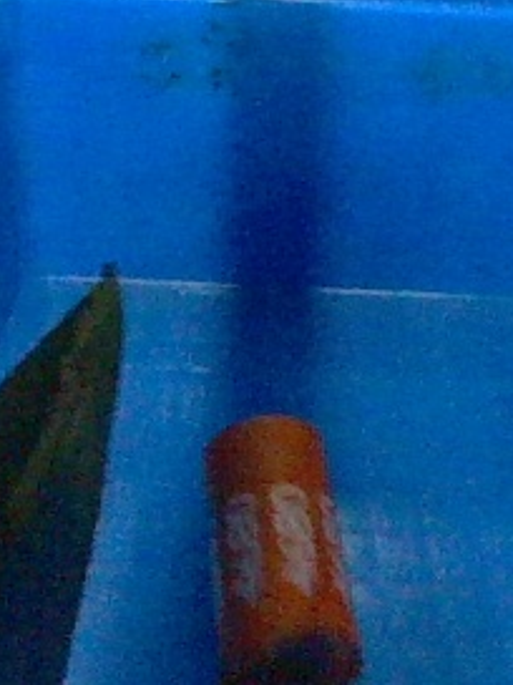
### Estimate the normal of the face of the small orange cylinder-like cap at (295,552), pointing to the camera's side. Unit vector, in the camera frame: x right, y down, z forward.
[-0.11, -0.69, -0.72]

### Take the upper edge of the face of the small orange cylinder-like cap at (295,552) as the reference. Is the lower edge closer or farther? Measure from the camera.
closer

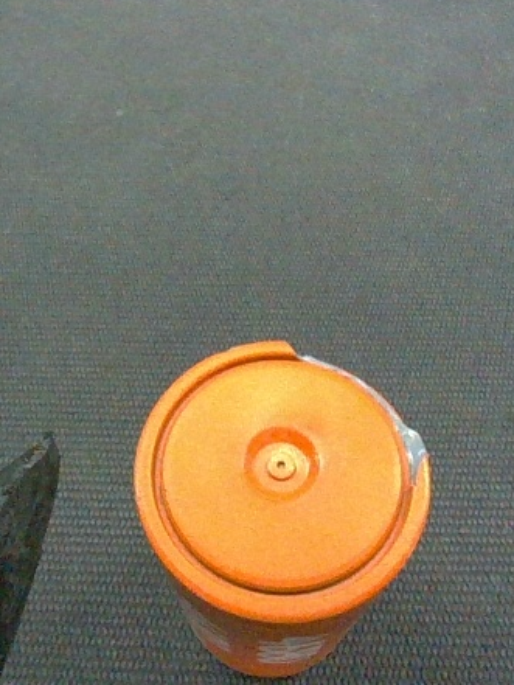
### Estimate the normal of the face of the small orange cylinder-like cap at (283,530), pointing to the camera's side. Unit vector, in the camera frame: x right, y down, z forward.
[0.04, -0.54, -0.84]

